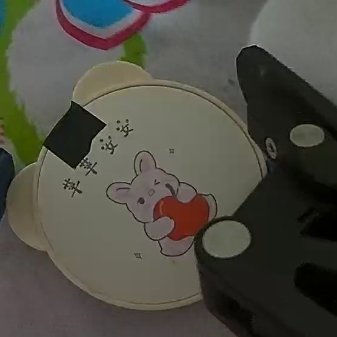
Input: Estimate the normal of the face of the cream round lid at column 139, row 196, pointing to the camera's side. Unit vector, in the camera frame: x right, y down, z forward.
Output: [0.07, -0.14, -0.99]
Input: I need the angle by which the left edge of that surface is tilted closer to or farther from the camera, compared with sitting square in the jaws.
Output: Farther from the camera by 1°.
